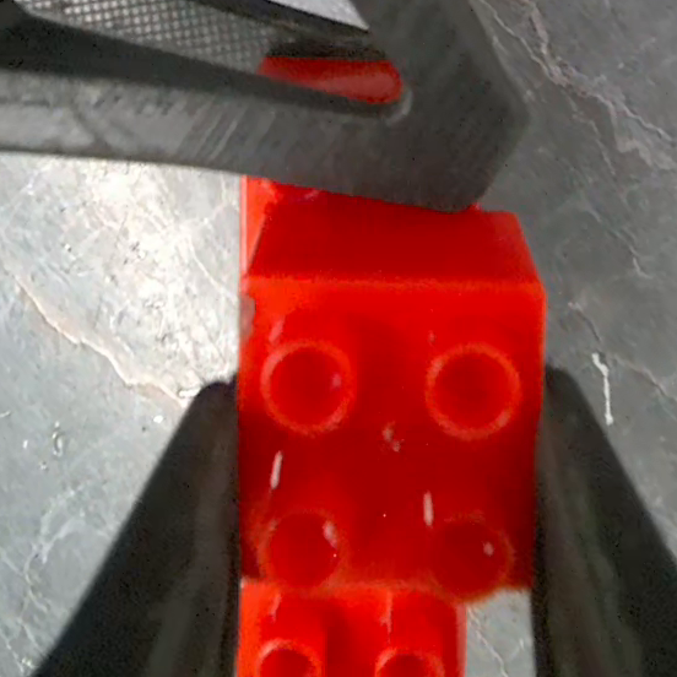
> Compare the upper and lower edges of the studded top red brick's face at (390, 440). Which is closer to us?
upper
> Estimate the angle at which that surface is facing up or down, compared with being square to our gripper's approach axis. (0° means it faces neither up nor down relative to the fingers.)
30 degrees up
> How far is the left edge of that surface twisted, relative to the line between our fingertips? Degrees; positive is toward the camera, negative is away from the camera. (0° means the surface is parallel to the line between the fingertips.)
2
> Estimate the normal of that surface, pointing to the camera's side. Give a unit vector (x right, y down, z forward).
[-0.02, 0.34, -0.94]
